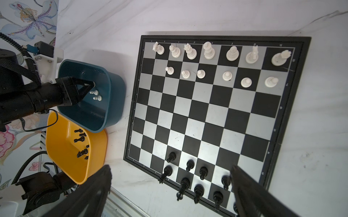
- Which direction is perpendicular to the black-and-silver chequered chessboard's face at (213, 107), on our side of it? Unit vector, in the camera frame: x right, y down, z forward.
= x=-0.39, y=0.06, z=-0.92
